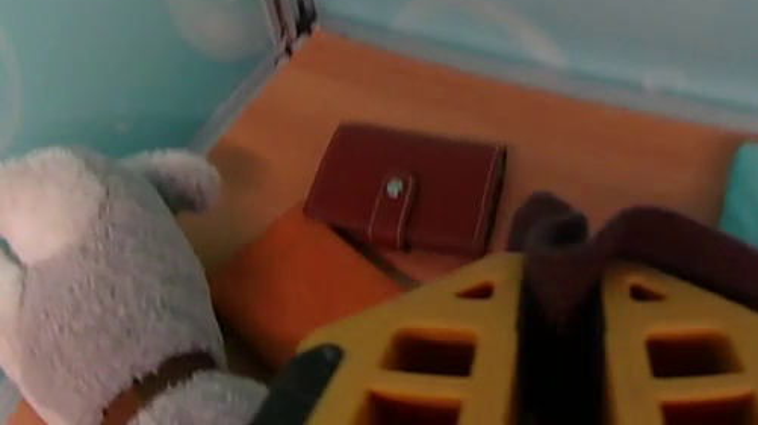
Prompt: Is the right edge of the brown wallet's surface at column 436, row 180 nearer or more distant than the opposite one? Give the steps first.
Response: Normal (right, down, forward): [-0.23, -0.52, -0.82]
Result: nearer

